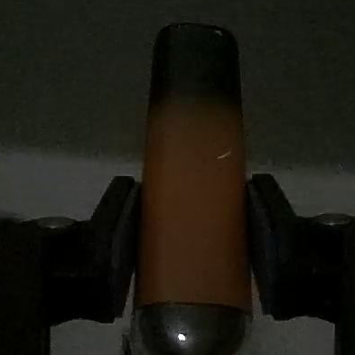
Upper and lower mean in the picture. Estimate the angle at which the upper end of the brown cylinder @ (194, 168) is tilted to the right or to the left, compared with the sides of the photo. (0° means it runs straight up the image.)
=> 0 degrees
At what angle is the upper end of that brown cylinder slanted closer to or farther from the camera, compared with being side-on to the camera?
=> farther by 32 degrees
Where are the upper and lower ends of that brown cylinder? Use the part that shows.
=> (195, 24) and (193, 312)
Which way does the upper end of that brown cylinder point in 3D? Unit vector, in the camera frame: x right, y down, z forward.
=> (0.02, -0.87, 0.50)
